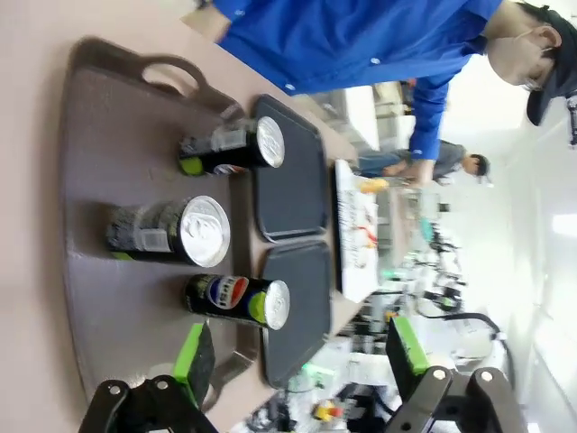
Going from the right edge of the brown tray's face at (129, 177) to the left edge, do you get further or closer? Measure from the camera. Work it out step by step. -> Normal (right, down, forward): (0.89, -0.05, -0.46)
Result: Closer
